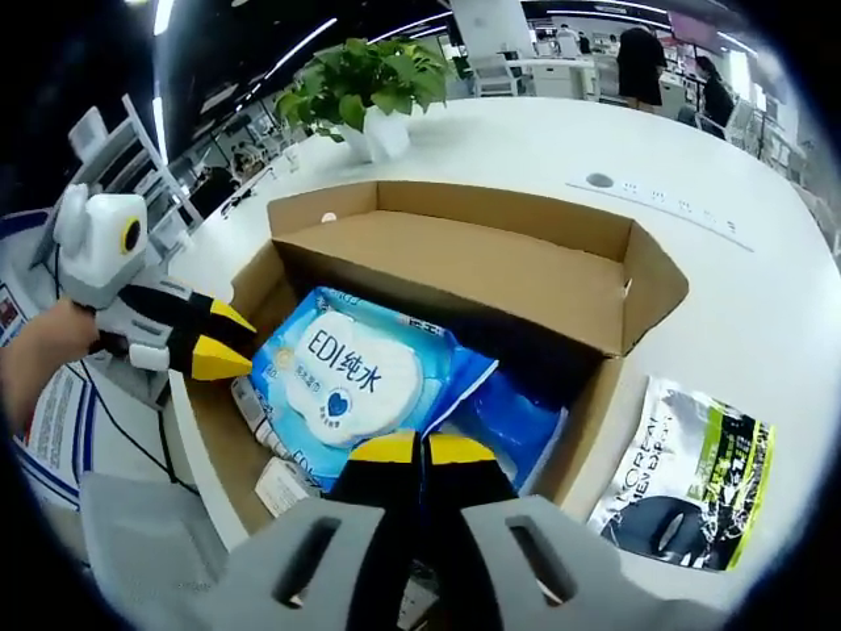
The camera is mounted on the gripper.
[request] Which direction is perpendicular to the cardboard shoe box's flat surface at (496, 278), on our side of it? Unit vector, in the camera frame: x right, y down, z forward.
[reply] [0.00, -0.86, -0.51]
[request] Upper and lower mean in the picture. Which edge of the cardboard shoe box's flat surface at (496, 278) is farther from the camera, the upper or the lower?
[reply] Upper.
